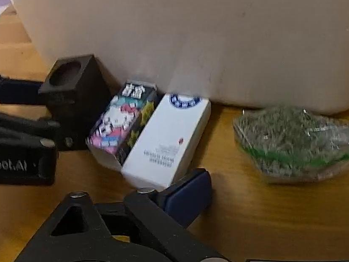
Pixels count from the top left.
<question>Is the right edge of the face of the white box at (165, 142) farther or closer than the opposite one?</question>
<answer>closer</answer>
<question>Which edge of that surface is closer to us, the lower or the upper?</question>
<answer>the lower edge</answer>
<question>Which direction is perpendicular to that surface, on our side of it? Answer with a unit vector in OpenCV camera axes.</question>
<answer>[-0.25, -0.62, -0.74]</answer>
